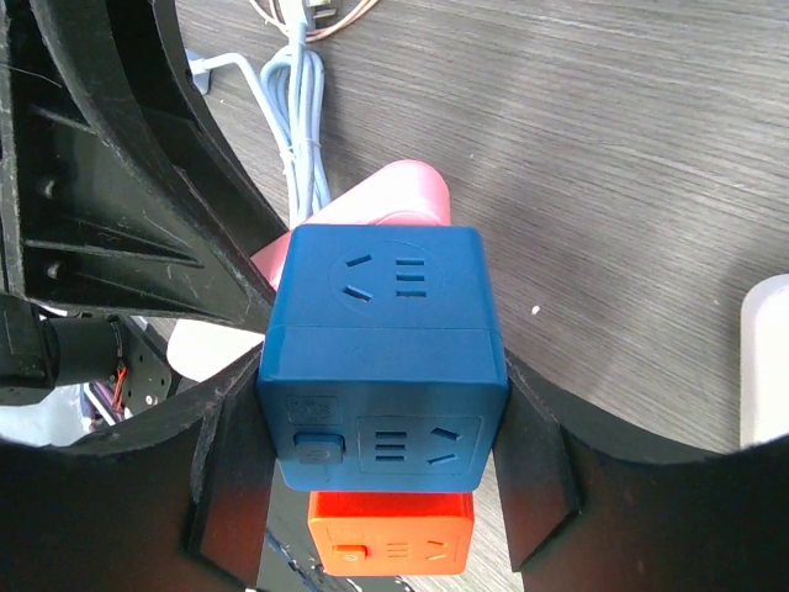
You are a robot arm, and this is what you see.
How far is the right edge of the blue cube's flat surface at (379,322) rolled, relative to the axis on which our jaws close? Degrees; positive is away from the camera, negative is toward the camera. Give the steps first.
Normal (right, down, forward): x=0.01, y=-0.71, z=-0.71
Line between the fingertips: x=1.00, y=0.01, z=0.00
Result: 0

